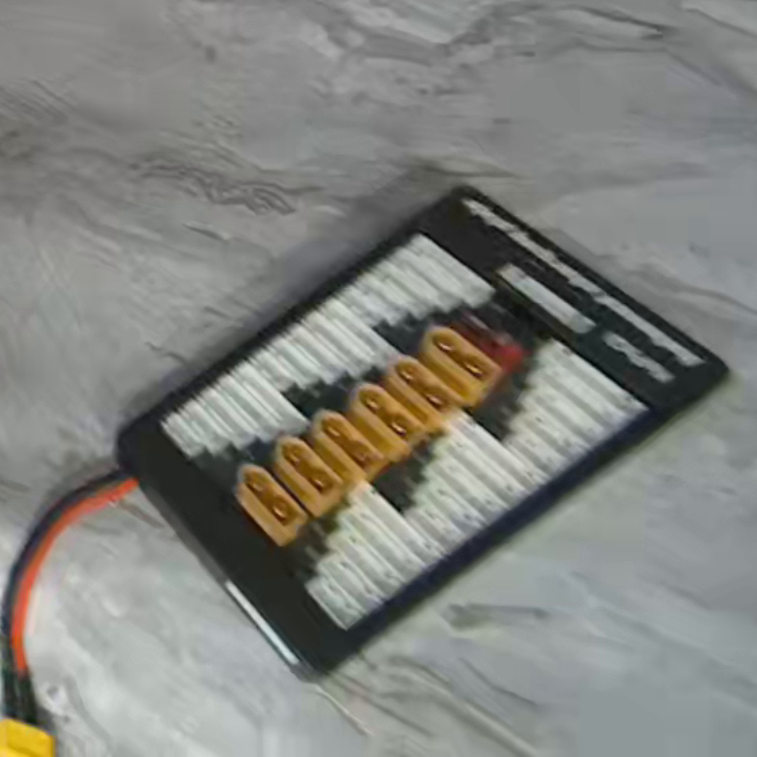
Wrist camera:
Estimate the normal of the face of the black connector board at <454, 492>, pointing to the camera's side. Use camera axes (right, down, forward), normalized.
(0.21, -0.33, -0.92)
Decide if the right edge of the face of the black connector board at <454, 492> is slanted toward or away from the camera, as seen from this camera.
Away.
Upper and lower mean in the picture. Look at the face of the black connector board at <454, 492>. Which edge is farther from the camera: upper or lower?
Upper.
